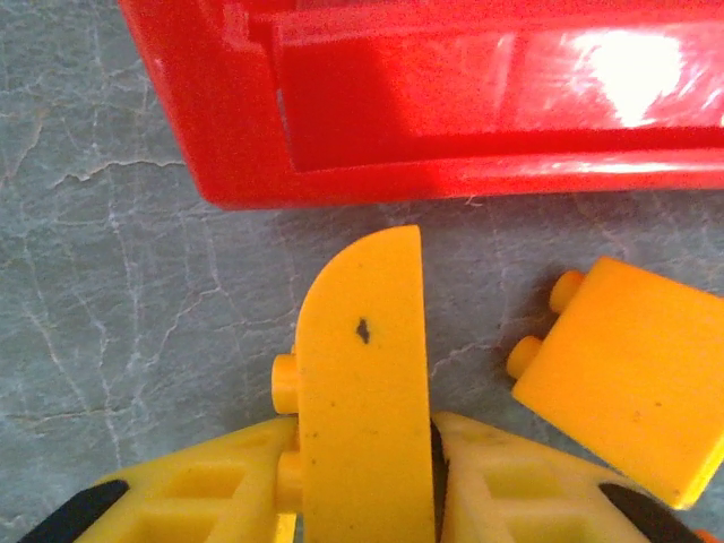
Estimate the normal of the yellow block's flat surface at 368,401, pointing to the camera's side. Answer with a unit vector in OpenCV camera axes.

(-0.01, -0.05, -1.00)

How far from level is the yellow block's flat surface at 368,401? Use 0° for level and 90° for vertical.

2°

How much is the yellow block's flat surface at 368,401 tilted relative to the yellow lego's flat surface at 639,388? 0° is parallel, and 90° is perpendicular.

39°

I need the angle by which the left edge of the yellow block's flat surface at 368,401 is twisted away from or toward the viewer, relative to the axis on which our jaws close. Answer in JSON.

{"direction": "none", "degrees": 0}

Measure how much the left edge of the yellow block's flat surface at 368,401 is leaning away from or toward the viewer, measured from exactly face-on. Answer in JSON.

{"direction": "none", "degrees": 0}

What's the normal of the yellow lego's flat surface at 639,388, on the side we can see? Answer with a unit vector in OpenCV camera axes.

(-0.57, -0.31, -0.76)

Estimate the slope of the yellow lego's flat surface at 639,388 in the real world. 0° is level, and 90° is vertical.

39°

